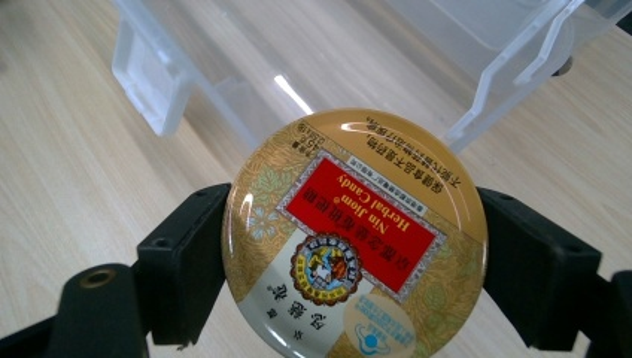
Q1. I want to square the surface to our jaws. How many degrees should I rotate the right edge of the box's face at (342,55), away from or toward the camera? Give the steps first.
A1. Normal (right, down, forward): x=0.03, y=-0.33, z=-0.94
Line between the fingertips: x=1.00, y=0.01, z=0.01
Result: Turn it toward the camera by 1°

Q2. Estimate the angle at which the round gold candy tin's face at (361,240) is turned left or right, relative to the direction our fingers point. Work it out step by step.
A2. Normal (right, down, forward): x=-0.05, y=-0.19, z=-0.98
Fingers: x=-0.01, y=-0.31, z=0.95
Result: Left by 4°

